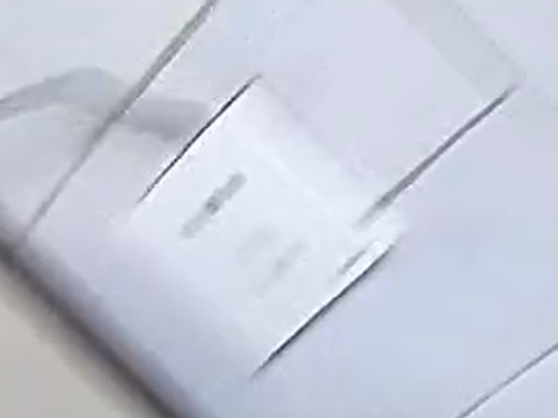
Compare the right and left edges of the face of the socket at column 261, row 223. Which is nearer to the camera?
The right edge.

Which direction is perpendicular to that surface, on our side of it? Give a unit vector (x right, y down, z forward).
[-0.40, 0.41, -0.82]

